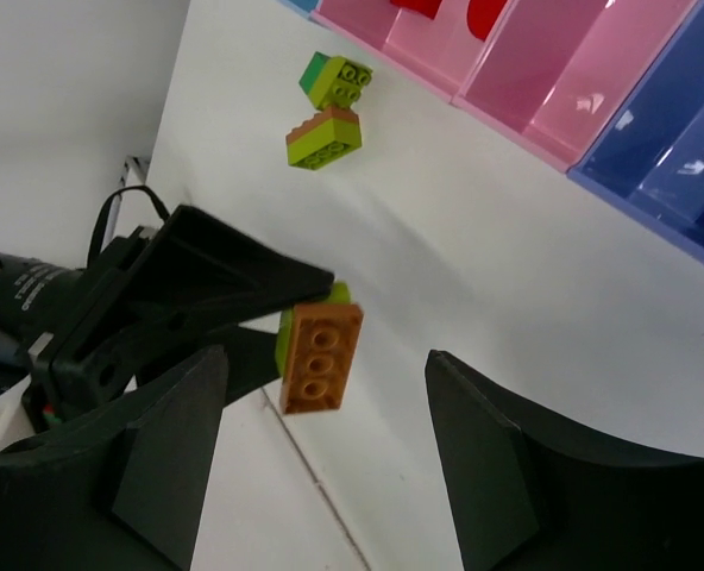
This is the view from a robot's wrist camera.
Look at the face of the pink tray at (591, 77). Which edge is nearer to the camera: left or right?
Right
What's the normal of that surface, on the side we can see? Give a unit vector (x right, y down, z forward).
(-0.72, 0.02, -0.69)
